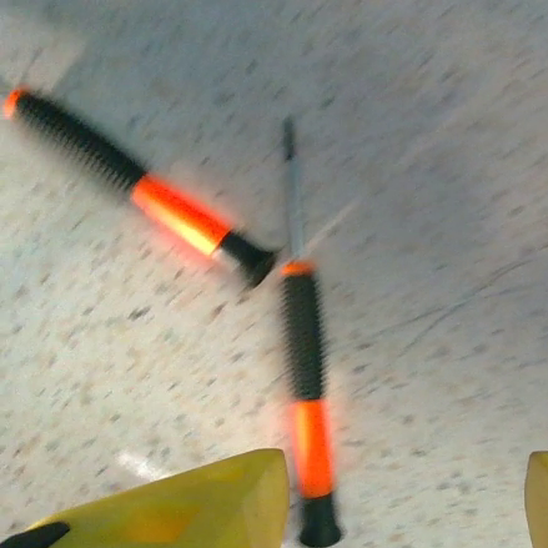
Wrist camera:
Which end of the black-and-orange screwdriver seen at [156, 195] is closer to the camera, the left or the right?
right
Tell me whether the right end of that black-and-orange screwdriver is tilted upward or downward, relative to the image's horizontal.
down
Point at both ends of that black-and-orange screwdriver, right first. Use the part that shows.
[268, 274] and [10, 93]
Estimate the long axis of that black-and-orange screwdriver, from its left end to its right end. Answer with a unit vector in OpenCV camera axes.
x=0.80, y=0.58, z=-0.15
